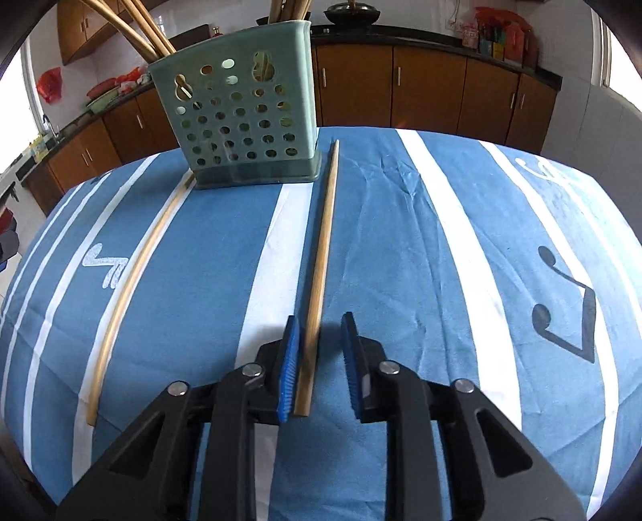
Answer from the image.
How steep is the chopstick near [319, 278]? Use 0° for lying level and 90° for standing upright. 0 deg
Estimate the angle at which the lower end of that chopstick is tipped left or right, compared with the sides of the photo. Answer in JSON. {"direction": "left", "degrees": 8}
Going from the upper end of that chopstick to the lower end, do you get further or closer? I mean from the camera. Closer
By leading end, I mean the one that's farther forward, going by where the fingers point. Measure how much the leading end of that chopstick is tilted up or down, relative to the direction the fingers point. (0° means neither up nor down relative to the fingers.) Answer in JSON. {"direction": "up", "degrees": 38}
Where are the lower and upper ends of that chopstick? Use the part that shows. [300, 416] and [337, 140]
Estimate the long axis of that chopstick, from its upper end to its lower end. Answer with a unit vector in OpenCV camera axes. [-0.11, 0.79, -0.60]
